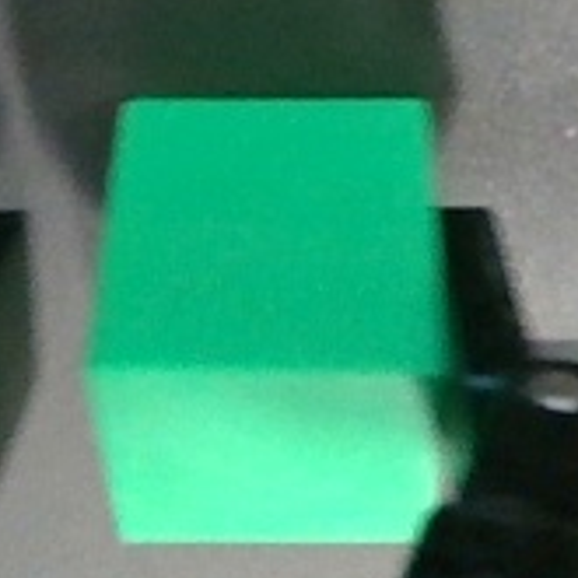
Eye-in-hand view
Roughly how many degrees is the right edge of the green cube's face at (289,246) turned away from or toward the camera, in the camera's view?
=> 0 degrees
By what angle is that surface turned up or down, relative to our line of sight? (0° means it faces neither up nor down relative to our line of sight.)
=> up by 32 degrees
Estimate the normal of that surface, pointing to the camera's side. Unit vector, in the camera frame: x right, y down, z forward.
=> (0.00, -0.51, -0.86)
